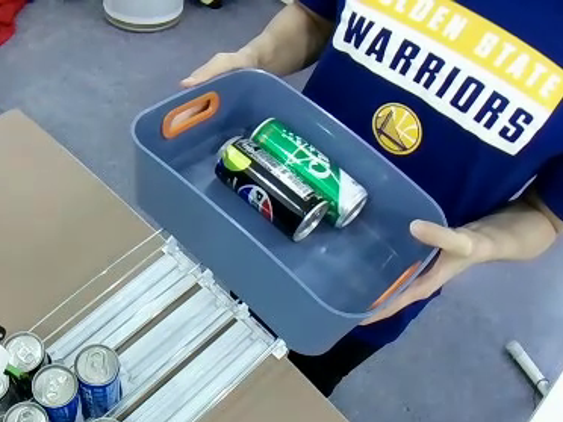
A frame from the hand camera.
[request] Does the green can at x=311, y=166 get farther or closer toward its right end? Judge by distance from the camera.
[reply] Closer.
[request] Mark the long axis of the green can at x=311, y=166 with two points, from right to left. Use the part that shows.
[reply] x=361, y=209 and x=260, y=124
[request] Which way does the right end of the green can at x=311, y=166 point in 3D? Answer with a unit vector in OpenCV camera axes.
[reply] x=0.74, y=0.65, z=-0.18
